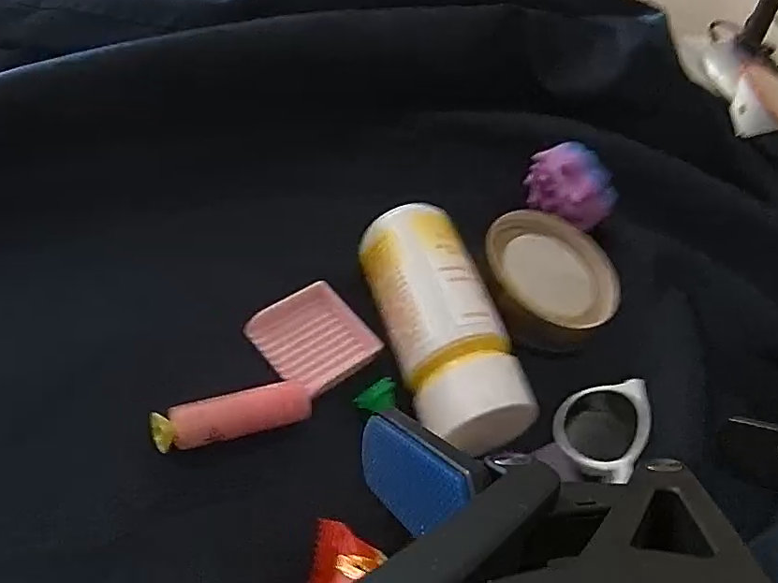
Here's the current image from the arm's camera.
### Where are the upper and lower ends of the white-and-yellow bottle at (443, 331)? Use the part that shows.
(391, 210) and (489, 453)

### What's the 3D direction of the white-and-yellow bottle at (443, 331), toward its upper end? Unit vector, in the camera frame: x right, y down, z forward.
(-0.31, -0.77, 0.55)

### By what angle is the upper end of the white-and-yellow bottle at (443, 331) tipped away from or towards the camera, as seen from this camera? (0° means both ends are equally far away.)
30° away.

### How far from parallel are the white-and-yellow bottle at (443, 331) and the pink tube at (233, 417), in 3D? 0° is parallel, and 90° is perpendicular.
79°.

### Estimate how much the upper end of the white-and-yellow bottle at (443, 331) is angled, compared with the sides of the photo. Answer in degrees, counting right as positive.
-22

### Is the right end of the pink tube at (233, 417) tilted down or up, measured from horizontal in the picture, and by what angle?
12° up.

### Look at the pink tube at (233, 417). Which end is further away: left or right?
Right.

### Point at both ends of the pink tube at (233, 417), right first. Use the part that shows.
(313, 398) and (153, 434)

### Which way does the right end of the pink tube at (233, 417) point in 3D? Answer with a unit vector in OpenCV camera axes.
(0.79, -0.14, 0.60)

